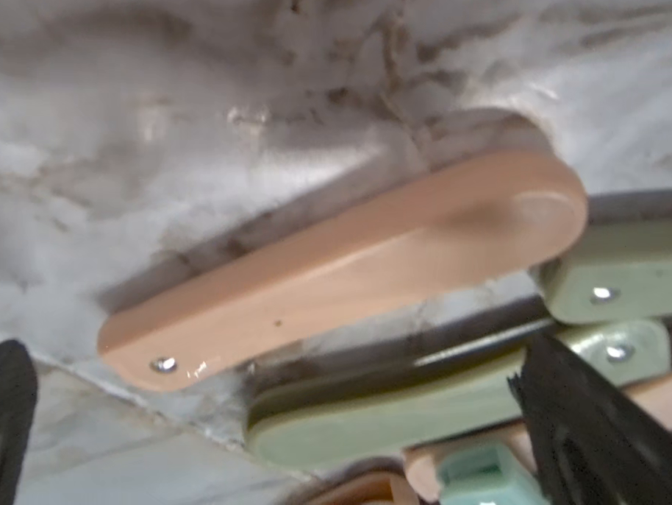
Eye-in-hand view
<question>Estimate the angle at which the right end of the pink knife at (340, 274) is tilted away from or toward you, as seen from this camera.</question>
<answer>toward me by 16°</answer>
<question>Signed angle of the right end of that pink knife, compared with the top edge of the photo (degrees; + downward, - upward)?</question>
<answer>-21</answer>
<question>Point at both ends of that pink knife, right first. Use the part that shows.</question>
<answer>(580, 182) and (99, 365)</answer>
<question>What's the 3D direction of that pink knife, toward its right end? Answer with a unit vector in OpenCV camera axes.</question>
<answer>x=0.92, y=-0.33, z=-0.22</answer>
